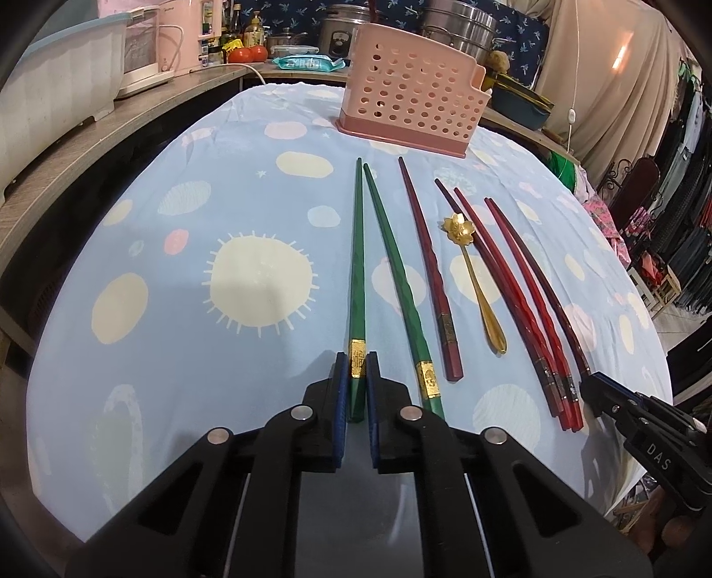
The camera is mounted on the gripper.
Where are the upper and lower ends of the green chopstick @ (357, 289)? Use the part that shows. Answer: (358, 158) and (357, 421)
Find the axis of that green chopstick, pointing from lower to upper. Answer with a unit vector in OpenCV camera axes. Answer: x=0.01, y=-0.79, z=0.62
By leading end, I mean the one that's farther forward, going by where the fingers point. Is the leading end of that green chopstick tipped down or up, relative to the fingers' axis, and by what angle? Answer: 37 deg up.
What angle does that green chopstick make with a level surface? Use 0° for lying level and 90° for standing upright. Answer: 1 deg.
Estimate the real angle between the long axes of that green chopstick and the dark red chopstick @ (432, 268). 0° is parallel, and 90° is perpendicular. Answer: 1 deg.
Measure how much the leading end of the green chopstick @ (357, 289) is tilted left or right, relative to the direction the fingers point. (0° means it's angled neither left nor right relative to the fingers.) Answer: 1 deg right.
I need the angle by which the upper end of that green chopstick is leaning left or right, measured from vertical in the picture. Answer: 0 deg.
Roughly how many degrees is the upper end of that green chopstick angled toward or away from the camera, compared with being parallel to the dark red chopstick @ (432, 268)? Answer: 1 deg away.
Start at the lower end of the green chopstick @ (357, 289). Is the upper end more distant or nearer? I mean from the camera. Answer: More distant.
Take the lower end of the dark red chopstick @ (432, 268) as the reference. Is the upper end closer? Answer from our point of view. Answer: No.
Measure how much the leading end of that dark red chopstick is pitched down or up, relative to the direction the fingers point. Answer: 37 deg up.
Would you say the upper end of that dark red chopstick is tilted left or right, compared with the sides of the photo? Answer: Left.
